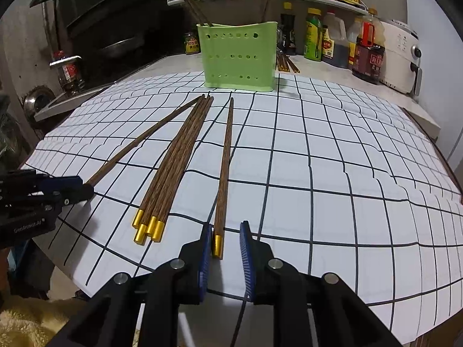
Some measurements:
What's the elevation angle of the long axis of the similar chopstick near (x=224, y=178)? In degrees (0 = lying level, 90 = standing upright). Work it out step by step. Ends: lower (x=216, y=259); upper (x=231, y=97)
Axis, upper to lower (right, down, forward): x=-0.04, y=0.71, z=-0.70
Up: x=-0.04, y=-0.70, z=-0.72
Result: 0°.
